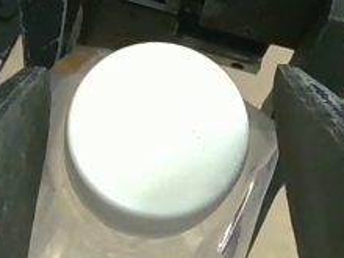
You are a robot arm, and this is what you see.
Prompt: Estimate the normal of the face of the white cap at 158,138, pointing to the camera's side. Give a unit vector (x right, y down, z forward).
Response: (0.13, -0.24, -0.96)

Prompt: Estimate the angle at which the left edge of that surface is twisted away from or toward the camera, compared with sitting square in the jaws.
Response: 7 degrees toward the camera

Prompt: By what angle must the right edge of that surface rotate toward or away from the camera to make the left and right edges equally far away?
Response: turn it 7 degrees toward the camera

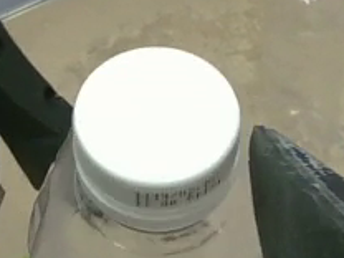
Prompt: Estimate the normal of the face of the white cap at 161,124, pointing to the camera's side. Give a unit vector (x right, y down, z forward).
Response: (0.02, -0.50, -0.87)

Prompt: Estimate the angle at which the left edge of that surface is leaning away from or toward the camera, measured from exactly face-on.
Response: 1 degree toward the camera

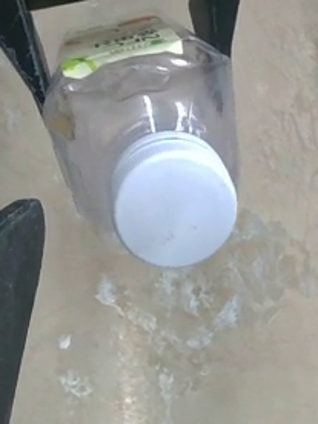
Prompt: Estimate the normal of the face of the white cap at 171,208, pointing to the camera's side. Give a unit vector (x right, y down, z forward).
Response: (0.10, 0.34, -0.93)

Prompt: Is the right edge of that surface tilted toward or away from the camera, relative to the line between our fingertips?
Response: away from the camera

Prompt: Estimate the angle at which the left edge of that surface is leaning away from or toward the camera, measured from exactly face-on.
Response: 7 degrees toward the camera

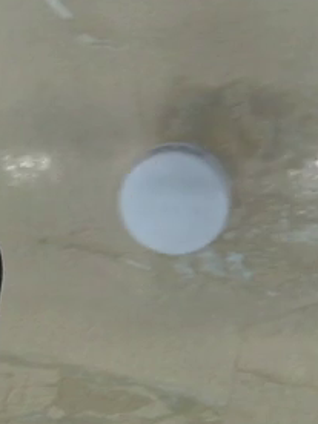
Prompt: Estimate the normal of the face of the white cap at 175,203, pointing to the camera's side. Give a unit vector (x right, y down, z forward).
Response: (-0.12, 0.30, -0.95)

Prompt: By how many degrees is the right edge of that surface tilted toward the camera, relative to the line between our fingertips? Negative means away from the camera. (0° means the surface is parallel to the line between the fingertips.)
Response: 6

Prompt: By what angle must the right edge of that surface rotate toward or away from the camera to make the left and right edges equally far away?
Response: turn it 6 degrees away from the camera

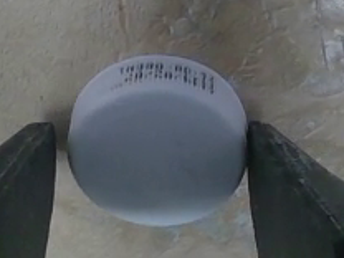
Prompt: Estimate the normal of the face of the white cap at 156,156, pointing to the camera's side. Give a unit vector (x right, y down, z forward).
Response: (-0.01, 0.45, -0.89)

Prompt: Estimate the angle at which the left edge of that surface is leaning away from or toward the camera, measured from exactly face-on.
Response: 2 degrees away from the camera

